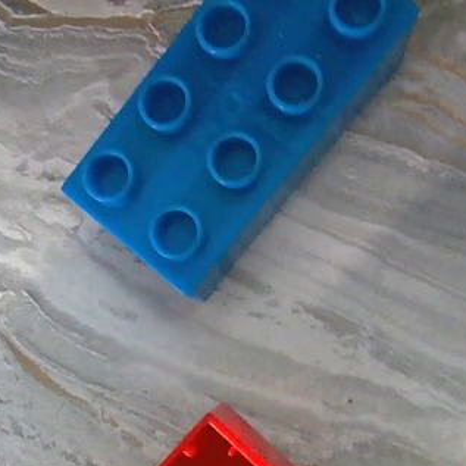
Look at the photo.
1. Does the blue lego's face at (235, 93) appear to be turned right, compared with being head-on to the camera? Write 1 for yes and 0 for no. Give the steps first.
Normal (right, down, forward): (-0.14, -0.16, -0.98)
Result: 0
